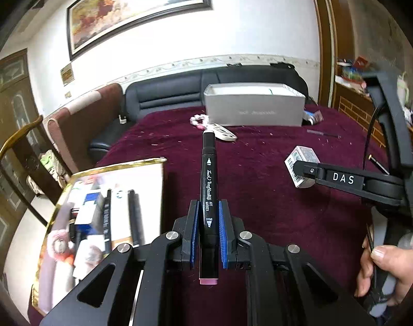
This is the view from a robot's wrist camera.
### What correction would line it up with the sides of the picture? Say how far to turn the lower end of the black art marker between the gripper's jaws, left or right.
Turn it 1 degree right

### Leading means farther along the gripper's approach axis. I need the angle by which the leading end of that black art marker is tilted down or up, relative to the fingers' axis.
40 degrees up

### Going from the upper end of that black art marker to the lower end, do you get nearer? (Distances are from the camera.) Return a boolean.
True

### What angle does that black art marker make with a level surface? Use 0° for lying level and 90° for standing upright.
16 degrees

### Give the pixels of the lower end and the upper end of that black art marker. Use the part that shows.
column 208, row 284 and column 210, row 131

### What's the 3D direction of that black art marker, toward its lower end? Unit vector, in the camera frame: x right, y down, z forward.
[-0.02, 0.81, -0.59]

